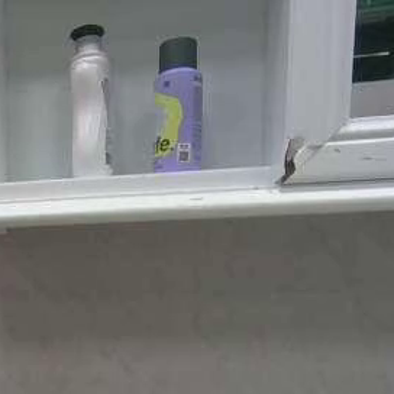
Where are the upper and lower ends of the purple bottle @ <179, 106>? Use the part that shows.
<180, 37> and <179, 170>
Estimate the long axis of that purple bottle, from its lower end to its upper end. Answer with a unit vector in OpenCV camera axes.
[-0.03, -0.99, 0.16]
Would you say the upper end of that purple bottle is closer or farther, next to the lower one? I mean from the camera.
farther
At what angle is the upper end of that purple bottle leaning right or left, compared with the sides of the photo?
0 deg
